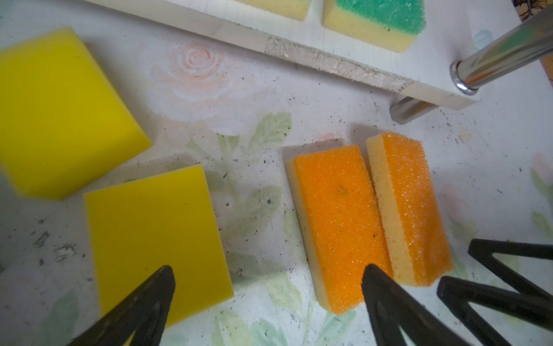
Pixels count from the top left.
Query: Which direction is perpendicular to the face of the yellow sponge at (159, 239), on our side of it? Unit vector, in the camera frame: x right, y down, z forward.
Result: x=0.30, y=-0.21, z=-0.93
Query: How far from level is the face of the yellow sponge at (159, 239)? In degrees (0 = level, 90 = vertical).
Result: 2°
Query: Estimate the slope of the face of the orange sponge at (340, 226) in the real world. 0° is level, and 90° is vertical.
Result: 3°
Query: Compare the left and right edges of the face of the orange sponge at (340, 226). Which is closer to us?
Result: the left edge
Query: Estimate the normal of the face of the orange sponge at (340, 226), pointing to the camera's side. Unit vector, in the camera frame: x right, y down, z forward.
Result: x=0.32, y=-0.20, z=-0.93
